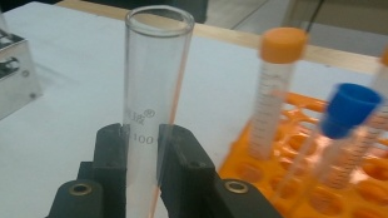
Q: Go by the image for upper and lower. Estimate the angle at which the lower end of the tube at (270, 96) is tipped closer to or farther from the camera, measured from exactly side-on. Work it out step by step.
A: Ends: lower (256, 158); upper (285, 28)
Axis, upper to lower (right, down, forward): x=0.01, y=0.80, z=0.60
Result: farther by 36 degrees
